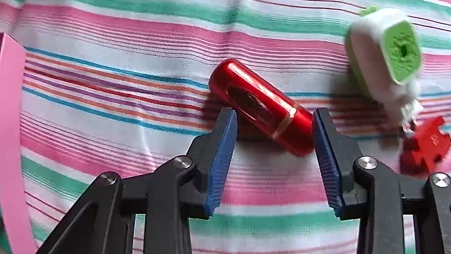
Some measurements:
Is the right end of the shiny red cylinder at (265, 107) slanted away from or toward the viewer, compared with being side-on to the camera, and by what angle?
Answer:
1° toward the viewer
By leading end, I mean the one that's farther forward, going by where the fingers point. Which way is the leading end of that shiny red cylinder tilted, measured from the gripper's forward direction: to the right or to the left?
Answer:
to the left
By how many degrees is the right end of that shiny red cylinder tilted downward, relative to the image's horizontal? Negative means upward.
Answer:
39
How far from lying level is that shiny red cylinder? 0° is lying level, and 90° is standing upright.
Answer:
0°
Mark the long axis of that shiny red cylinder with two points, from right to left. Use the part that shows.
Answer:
(315, 146) and (217, 66)
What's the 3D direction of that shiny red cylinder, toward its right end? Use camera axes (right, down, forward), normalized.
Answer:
[0.75, 0.65, -0.08]
